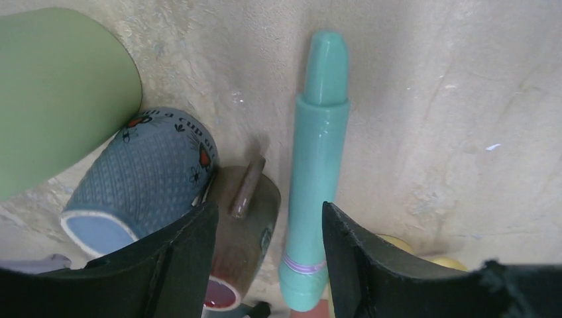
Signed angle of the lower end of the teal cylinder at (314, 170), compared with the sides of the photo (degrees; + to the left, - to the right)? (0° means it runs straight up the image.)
7
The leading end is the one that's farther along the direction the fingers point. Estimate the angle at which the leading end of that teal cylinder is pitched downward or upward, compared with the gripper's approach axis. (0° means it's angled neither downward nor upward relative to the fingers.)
upward by 73°
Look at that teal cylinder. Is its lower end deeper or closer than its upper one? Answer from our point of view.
deeper
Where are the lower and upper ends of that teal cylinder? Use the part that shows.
(297, 310) and (331, 31)
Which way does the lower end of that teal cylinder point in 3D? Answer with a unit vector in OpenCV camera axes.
x=-0.04, y=0.86, z=0.51
